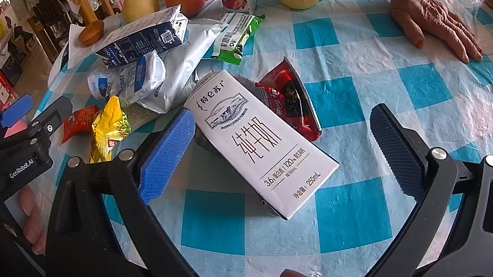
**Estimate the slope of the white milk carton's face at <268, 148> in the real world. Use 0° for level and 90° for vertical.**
6°

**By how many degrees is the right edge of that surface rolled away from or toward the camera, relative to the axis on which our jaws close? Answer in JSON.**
{"direction": "toward", "degrees": 2}

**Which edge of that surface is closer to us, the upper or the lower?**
the lower edge

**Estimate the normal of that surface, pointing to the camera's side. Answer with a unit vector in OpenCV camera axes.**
[-0.16, -0.38, -0.91]

